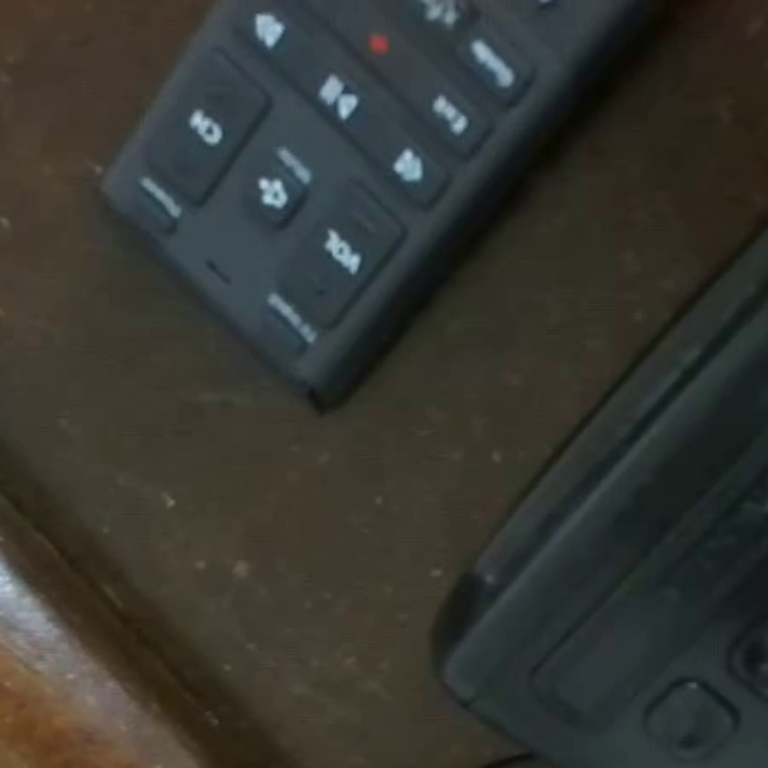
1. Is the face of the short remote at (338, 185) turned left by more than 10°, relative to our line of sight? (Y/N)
Y
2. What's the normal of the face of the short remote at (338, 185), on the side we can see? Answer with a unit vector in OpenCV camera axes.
x=-0.36, y=0.23, z=-0.90
